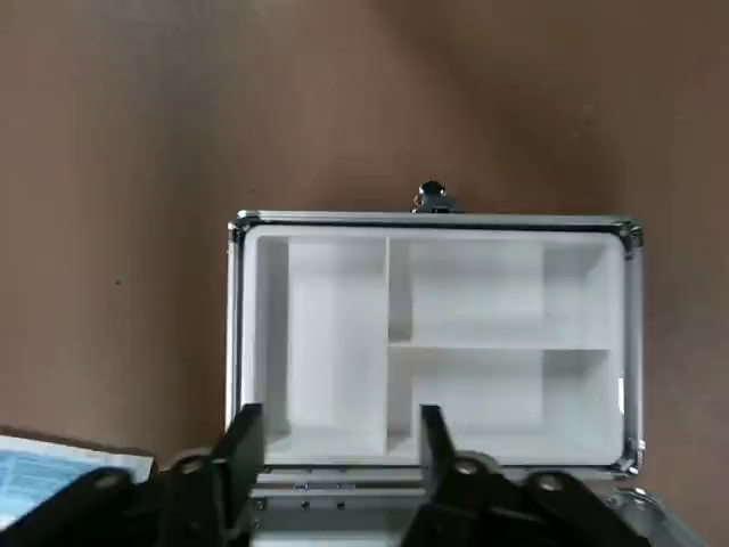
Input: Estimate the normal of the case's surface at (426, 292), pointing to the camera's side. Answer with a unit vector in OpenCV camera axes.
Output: (0.02, -0.03, -1.00)
